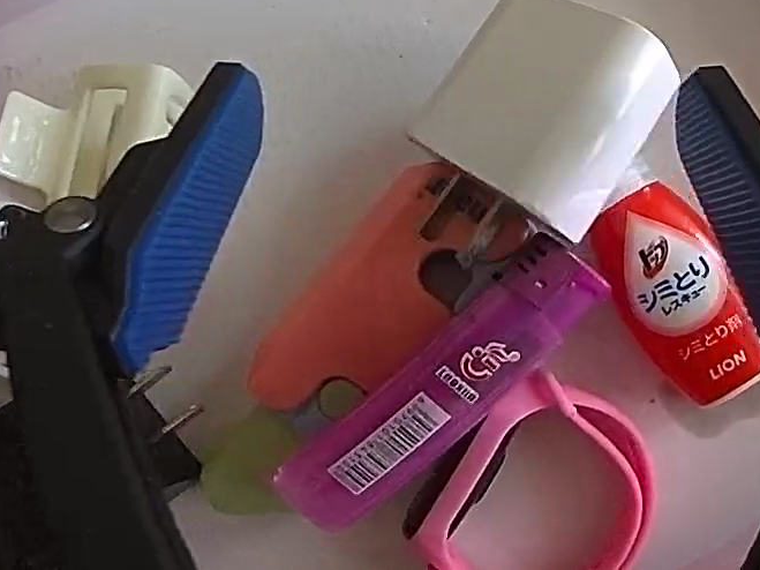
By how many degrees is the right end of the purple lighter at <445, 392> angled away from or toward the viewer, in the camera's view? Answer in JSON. {"direction": "toward", "degrees": 7}
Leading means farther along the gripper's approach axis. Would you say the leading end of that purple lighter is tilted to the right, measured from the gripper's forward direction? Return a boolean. True
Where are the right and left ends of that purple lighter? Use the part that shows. <580, 256> and <298, 513>
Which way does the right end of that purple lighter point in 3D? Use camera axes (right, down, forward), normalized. x=0.71, y=-0.70, z=-0.07
